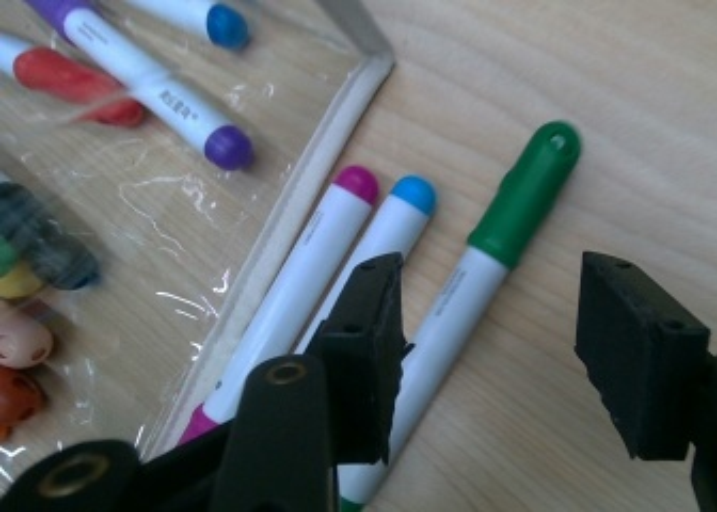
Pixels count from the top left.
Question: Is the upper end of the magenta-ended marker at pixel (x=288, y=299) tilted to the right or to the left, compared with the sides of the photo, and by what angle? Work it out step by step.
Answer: Ends: upper (x=367, y=170); lower (x=195, y=449)
Result: 32 deg right.

